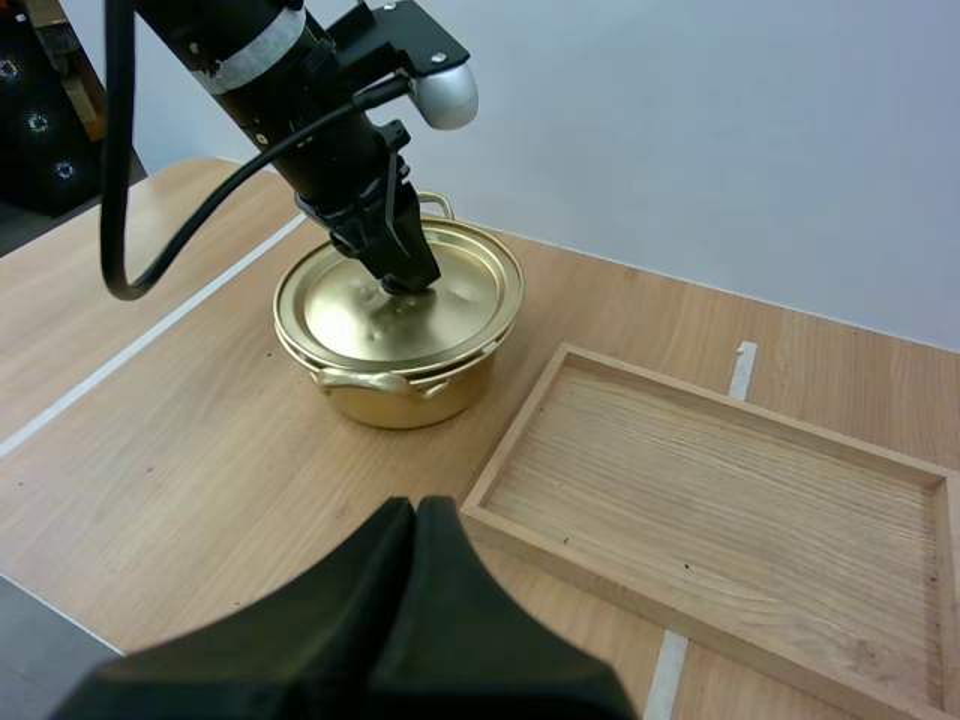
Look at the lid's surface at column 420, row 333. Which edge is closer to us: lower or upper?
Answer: The lower edge
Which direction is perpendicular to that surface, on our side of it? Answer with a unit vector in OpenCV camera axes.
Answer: x=0.01, y=-0.72, z=-0.69
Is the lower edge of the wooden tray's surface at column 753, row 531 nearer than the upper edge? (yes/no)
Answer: Yes
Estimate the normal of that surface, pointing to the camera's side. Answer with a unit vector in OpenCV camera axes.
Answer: x=-0.02, y=-0.70, z=-0.71
